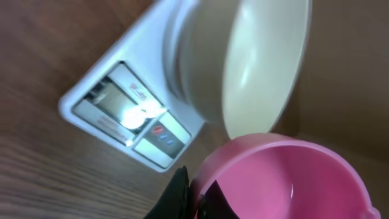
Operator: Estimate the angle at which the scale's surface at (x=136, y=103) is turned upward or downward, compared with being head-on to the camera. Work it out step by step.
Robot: Normal (right, down, forward): (0.68, 0.37, -0.64)
Result: down by 23°
